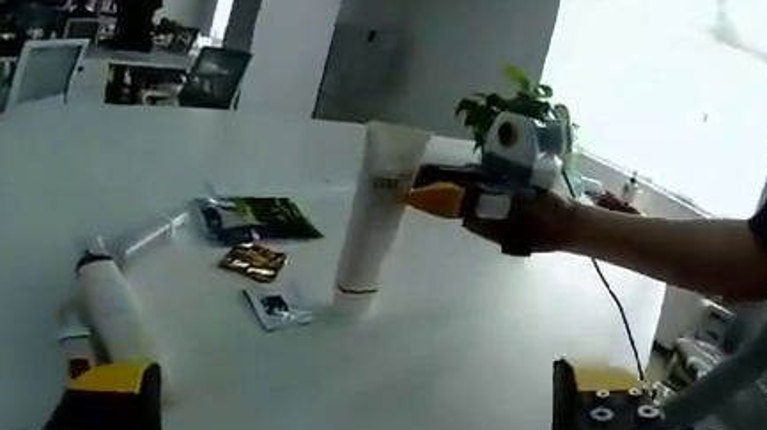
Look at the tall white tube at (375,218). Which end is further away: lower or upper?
Lower.
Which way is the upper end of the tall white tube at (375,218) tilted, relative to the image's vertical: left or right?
Right.
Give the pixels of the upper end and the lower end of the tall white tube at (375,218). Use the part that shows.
(401,124) and (348,311)
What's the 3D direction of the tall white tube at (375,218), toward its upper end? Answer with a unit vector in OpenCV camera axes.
[0.26, -0.90, -0.35]
